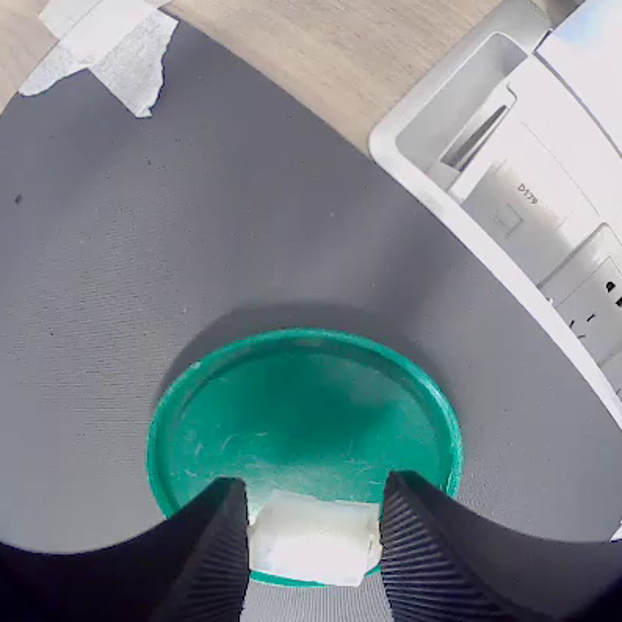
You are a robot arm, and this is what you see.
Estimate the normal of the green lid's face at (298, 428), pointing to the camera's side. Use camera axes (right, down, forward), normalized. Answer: x=0.08, y=0.05, z=-1.00
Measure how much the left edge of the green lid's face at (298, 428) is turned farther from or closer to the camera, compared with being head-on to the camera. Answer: 3° closer.
